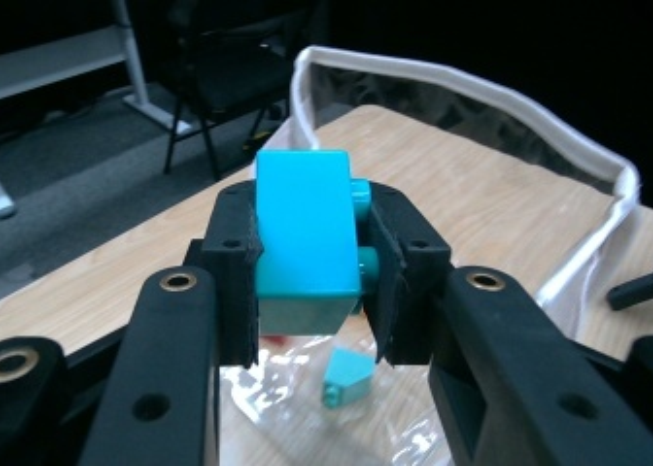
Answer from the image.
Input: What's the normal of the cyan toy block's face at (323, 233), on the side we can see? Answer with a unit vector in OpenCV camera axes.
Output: (0.10, -0.47, -0.88)
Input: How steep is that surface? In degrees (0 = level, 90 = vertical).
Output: 20 degrees.
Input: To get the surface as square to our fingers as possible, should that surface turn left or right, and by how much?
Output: Turn it 1 degree left.
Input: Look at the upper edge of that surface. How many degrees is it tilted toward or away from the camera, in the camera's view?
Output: 28 degrees away from the camera.
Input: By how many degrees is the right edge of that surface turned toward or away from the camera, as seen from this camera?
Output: 6 degrees away from the camera.
